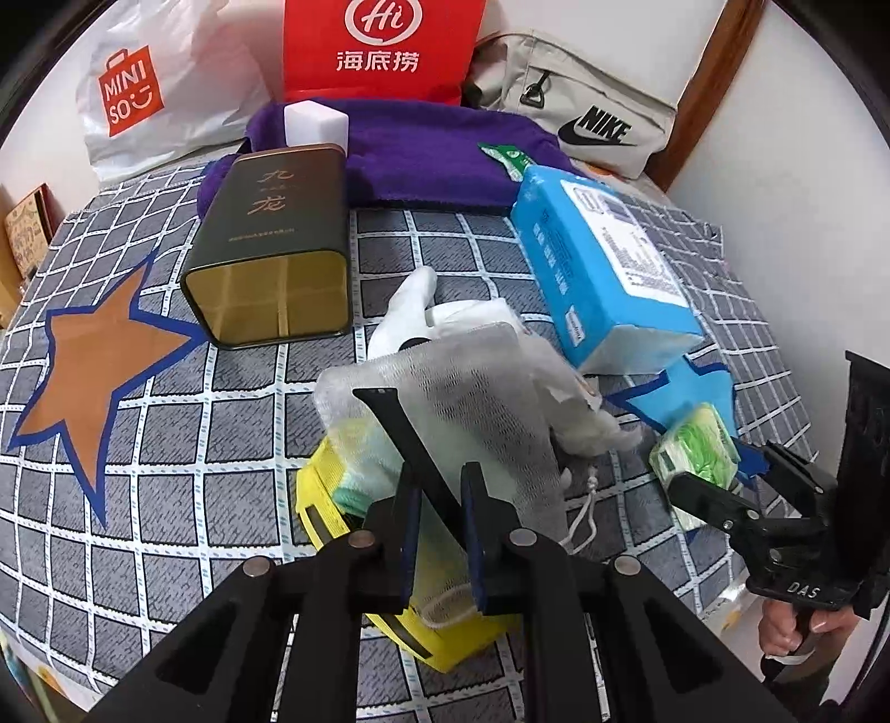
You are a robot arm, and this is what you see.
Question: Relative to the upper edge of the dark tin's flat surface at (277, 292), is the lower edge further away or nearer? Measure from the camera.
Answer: further away

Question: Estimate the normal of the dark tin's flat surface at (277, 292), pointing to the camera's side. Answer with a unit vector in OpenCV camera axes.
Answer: x=0.23, y=0.86, z=-0.47

